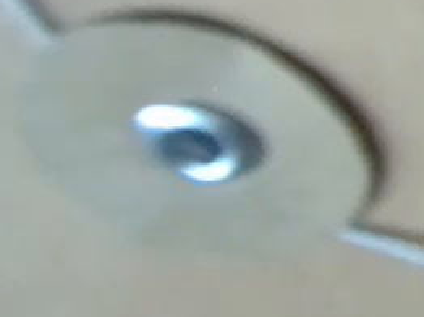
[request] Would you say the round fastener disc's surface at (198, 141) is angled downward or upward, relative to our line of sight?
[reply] downward
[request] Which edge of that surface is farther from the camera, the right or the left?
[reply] the left edge
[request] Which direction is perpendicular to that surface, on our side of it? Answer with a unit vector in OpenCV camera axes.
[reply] x=-0.53, y=0.67, z=-0.51
